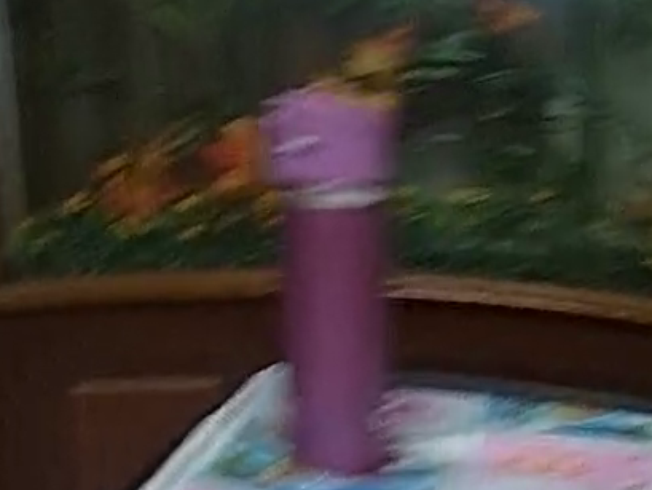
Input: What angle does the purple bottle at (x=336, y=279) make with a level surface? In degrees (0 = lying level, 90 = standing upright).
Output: 88°
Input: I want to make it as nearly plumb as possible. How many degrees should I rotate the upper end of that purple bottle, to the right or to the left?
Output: Turn it right by 1°
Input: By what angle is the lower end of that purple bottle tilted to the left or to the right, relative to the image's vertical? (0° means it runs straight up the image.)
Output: 0°
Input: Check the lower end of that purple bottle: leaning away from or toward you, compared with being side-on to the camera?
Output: Away
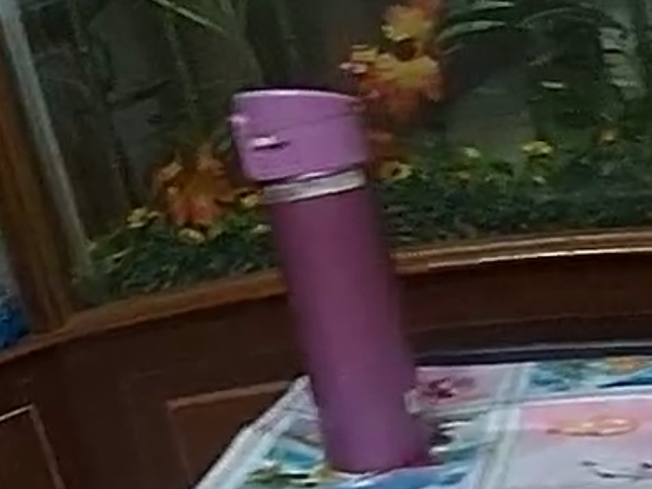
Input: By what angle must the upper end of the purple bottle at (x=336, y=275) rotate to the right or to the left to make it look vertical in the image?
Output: Turn it right by 13°
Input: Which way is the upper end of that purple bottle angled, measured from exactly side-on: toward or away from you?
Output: Toward
